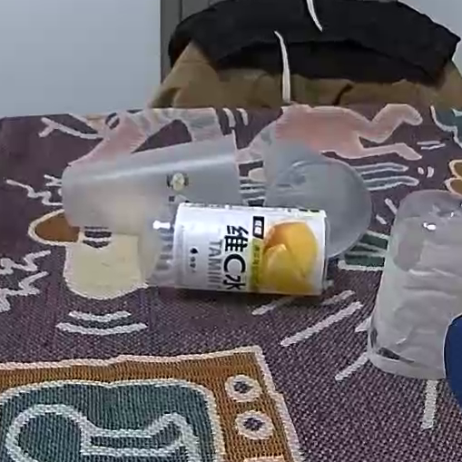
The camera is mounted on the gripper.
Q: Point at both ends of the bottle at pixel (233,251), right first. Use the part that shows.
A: (327,253) and (139,247)
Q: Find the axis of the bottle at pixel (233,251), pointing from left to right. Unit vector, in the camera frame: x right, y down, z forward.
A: (1.00, 0.03, -0.05)
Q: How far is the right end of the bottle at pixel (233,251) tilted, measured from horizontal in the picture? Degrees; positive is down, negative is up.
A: 2
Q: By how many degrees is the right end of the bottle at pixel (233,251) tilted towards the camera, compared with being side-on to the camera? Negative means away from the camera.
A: 3
